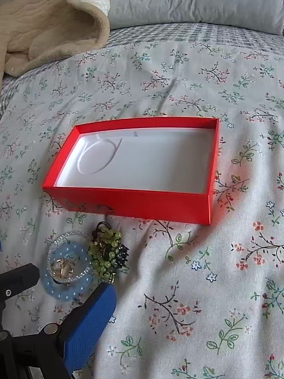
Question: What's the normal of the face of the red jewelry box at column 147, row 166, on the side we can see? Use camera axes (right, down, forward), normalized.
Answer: [-0.35, -0.50, -0.79]

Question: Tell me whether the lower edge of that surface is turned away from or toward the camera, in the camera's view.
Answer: Toward the camera.

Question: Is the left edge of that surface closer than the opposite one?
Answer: No.

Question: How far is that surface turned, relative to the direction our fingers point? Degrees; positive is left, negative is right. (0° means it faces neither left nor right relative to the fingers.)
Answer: 7

